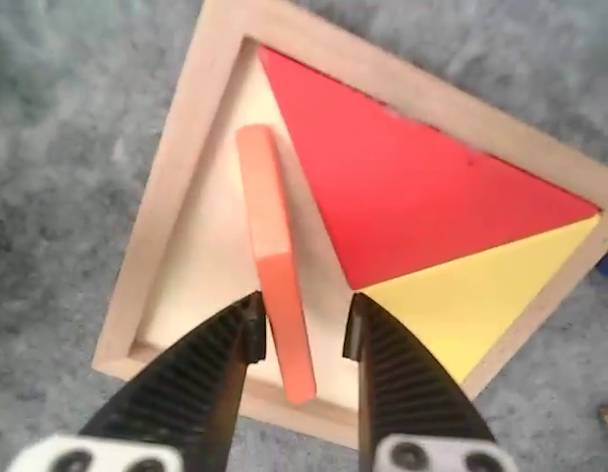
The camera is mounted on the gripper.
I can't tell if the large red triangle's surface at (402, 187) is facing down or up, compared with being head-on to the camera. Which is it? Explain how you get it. Normal (right, down, forward): (-0.06, 0.51, -0.86)
Result: Down
